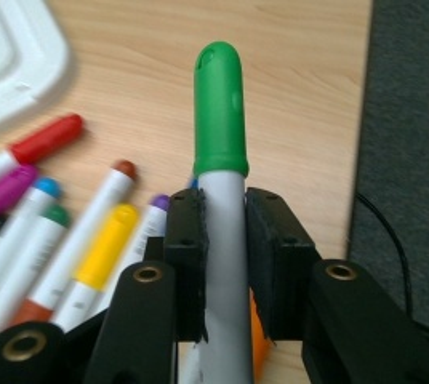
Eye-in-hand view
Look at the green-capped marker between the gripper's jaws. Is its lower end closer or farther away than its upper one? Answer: Closer.
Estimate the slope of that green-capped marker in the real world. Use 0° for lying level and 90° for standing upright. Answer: 10°.
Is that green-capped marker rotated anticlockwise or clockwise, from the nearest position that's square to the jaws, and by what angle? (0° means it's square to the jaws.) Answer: Clockwise by 1°.
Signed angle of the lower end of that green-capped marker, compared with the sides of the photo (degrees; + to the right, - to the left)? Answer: 0
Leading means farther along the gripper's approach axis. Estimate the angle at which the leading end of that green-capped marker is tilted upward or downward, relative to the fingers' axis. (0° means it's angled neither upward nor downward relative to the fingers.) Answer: Up by 59°.
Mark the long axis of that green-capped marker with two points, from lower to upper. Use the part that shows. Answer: (220, 176) and (221, 42)
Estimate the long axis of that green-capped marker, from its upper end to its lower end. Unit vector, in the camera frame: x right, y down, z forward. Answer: [-0.01, 0.97, -0.23]
